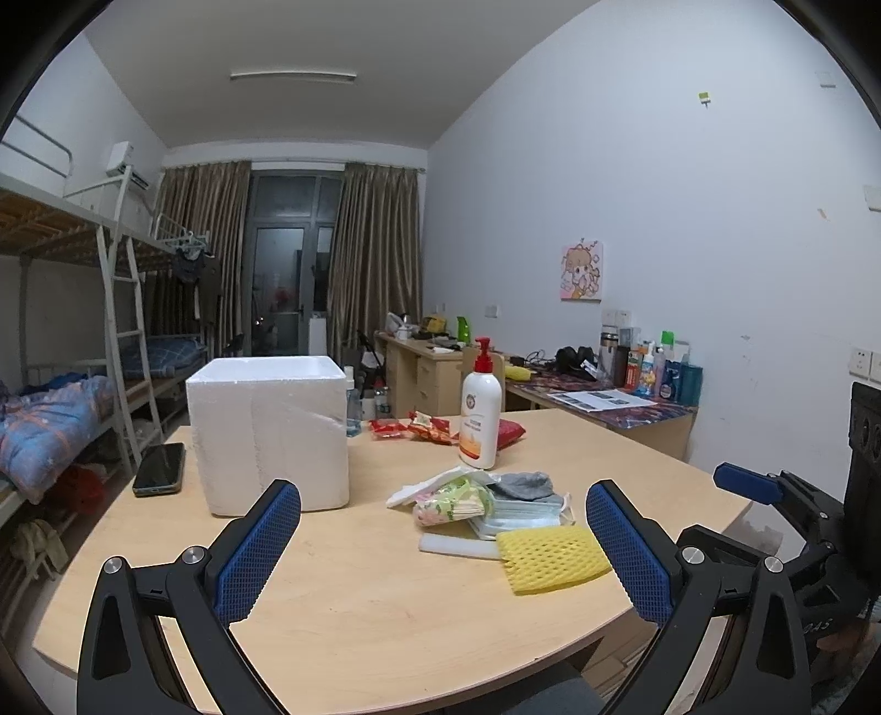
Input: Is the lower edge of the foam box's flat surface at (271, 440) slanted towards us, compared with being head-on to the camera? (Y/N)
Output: N
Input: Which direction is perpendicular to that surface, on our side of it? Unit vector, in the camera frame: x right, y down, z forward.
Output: x=0.44, y=0.15, z=-0.89
